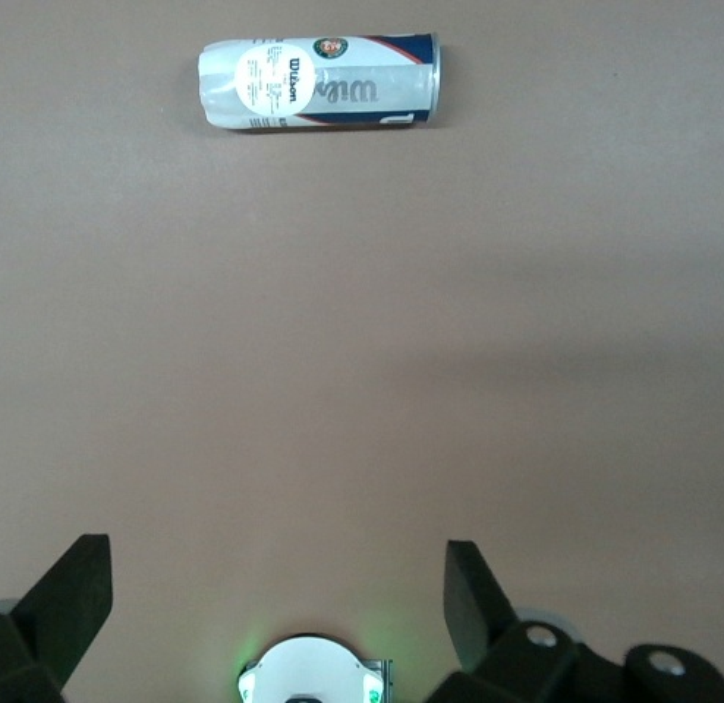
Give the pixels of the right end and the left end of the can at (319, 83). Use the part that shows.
(439, 81) and (199, 86)
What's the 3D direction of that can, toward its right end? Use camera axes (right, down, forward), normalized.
(1.00, -0.01, 0.05)
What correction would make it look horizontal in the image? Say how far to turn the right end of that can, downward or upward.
Turn it down by 1°
